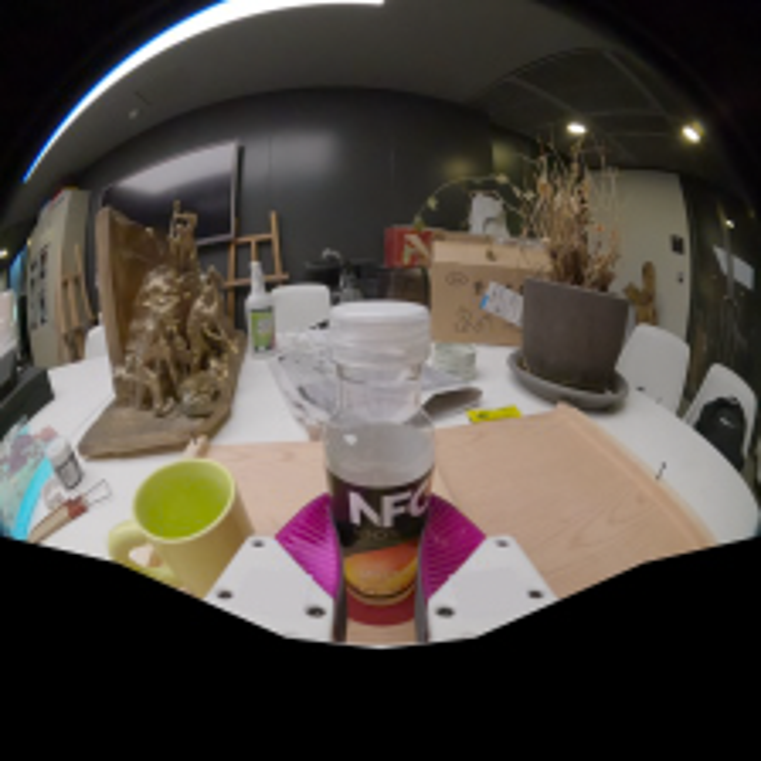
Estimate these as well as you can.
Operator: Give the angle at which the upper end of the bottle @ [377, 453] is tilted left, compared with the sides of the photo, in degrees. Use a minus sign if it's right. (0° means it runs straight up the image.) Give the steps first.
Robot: Ends: upper [379, 300]; lower [376, 603]
Result: -1
